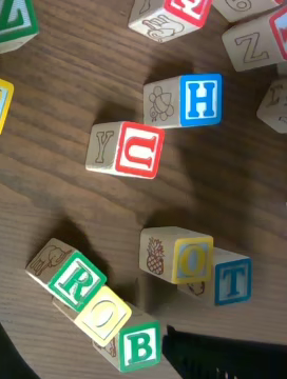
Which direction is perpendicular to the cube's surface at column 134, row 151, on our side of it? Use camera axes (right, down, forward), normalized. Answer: (0.64, 0.10, -0.76)
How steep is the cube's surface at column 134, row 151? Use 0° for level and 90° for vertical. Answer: 1°
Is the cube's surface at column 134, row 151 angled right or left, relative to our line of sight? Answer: right
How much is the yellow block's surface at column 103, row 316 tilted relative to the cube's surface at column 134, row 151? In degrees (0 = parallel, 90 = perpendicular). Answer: 2°
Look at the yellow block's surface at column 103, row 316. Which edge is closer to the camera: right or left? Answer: left
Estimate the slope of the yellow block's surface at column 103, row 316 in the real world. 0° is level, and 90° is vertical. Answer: 1°
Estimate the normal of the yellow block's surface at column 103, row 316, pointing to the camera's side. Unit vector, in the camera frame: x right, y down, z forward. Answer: (0.66, 0.11, -0.74)
